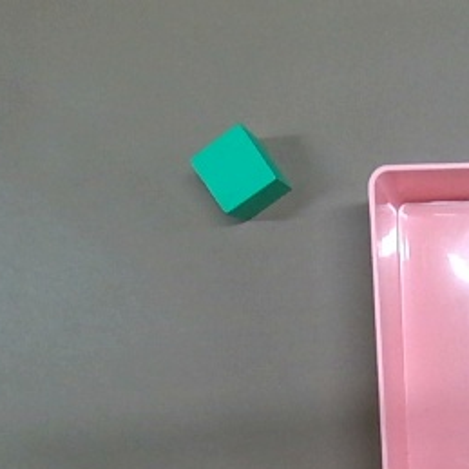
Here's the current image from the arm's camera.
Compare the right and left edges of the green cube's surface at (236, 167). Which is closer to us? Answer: Right
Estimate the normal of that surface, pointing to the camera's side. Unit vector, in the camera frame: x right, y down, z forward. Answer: (-0.31, -0.07, -0.95)
